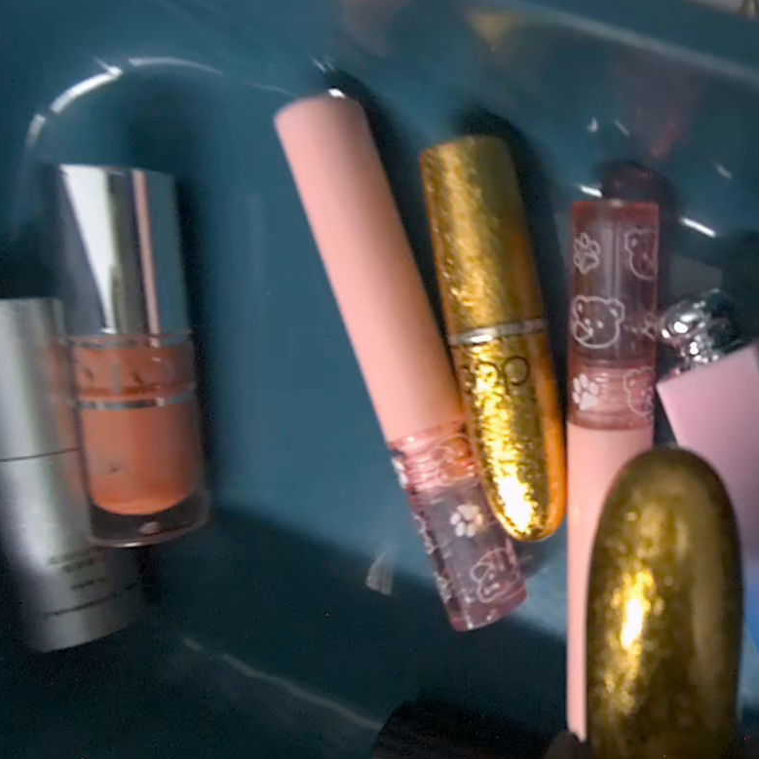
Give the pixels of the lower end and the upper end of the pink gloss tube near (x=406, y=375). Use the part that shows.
(x=488, y=624) and (x=315, y=97)
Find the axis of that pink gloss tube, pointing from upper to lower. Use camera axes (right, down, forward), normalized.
x=0.31, y=0.95, z=-0.02
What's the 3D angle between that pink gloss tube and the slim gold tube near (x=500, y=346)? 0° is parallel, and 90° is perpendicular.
6°
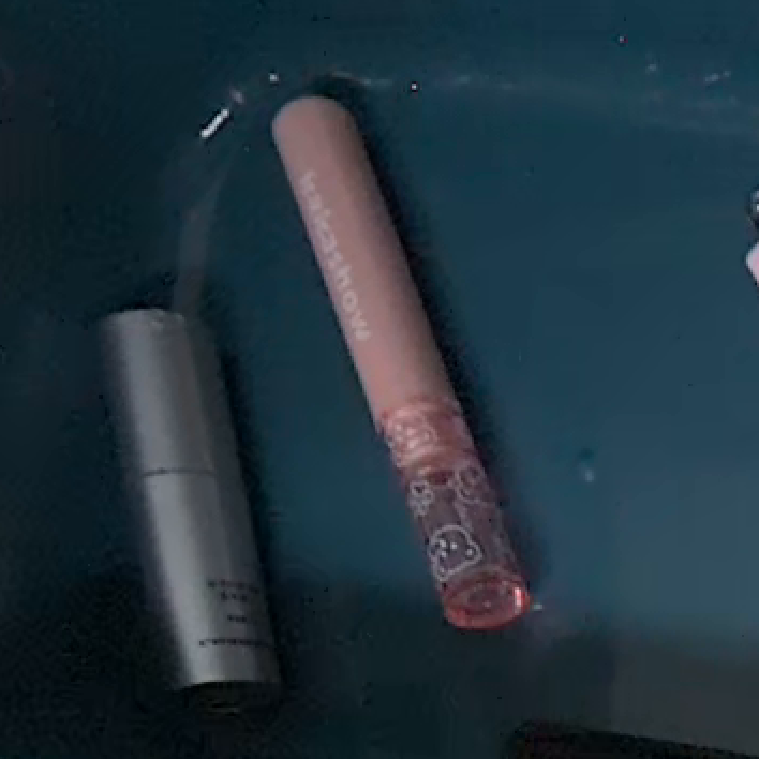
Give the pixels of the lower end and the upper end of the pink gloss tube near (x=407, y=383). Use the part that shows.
(x=499, y=630) and (x=300, y=97)
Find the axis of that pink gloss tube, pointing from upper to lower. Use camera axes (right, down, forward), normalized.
x=0.26, y=0.84, z=-0.48
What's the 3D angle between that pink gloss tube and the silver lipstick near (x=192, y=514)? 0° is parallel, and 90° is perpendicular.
9°
